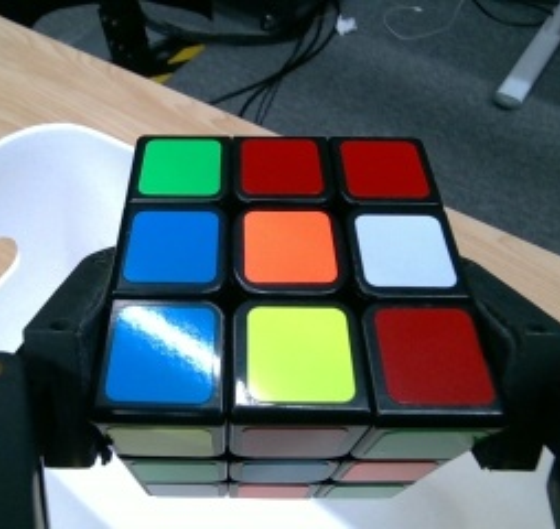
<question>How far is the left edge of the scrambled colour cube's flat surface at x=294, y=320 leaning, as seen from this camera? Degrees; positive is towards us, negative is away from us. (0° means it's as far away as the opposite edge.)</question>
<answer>7</answer>
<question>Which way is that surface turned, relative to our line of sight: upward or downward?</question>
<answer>up</answer>
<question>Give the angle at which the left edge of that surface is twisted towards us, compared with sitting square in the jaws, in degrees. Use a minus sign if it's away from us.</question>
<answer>-1</answer>
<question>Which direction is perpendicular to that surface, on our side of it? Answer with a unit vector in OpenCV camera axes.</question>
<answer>[0.07, -0.54, -0.84]</answer>
